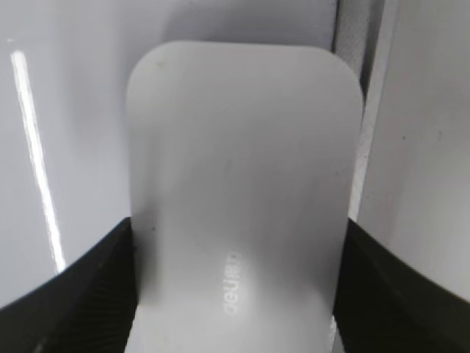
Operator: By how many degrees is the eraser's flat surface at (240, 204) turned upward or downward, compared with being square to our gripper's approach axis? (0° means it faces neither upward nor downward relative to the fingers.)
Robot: 8 deg up.
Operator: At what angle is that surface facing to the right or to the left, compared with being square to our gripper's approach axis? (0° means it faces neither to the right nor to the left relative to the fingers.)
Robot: 6 deg left.
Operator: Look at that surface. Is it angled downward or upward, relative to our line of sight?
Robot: Down.
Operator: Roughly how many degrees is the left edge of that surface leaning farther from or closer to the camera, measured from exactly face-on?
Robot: 4 deg farther.
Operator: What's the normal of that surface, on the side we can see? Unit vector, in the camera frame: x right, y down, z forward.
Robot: (-0.09, 0.31, -0.95)
